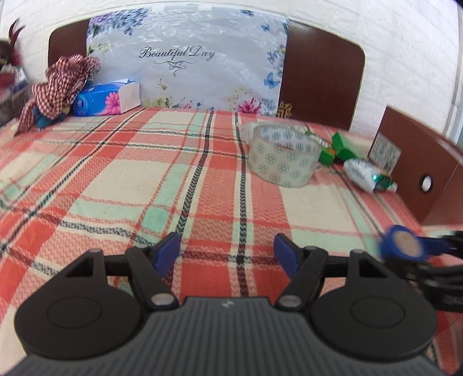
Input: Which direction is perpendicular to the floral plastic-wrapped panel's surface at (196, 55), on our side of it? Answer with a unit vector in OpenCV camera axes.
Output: x=0.02, y=0.54, z=-0.84
